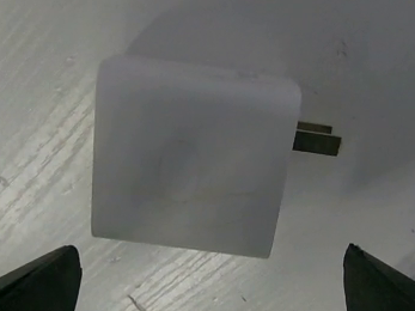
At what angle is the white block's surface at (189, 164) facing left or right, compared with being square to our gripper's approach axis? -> 1° right.
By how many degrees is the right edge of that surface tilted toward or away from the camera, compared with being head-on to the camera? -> 4° toward the camera.
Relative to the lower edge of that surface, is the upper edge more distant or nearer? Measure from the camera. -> Nearer.
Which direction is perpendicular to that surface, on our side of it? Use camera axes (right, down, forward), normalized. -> [-0.03, 0.28, -0.96]
